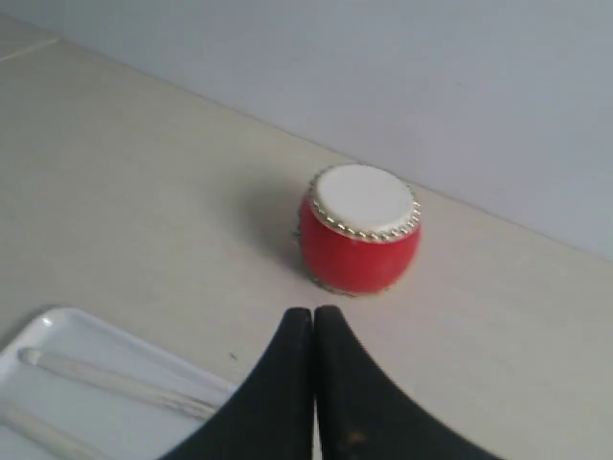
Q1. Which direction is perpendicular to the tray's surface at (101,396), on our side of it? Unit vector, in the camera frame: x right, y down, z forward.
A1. [0.11, -0.70, -0.71]

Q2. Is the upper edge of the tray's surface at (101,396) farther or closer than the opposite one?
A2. Farther.

